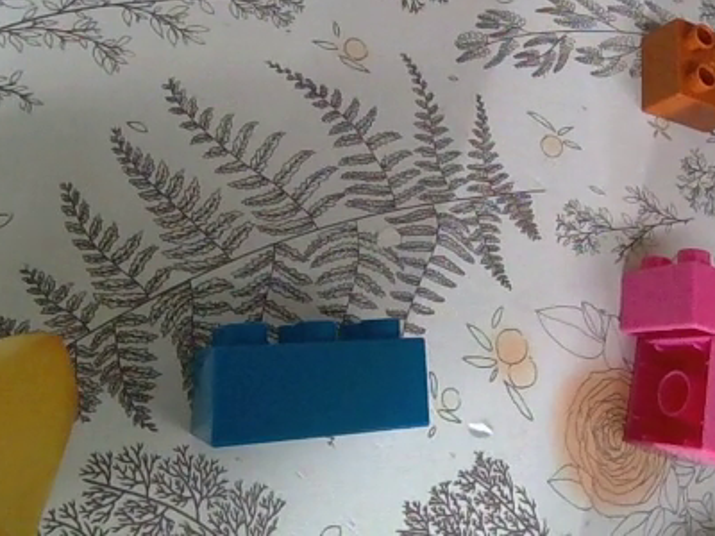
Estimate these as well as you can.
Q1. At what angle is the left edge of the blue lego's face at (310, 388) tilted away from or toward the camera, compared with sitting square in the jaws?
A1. toward the camera by 25°

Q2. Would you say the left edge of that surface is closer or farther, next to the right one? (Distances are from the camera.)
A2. closer

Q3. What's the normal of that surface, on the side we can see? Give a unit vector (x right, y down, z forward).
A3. (0.35, -0.10, -0.93)

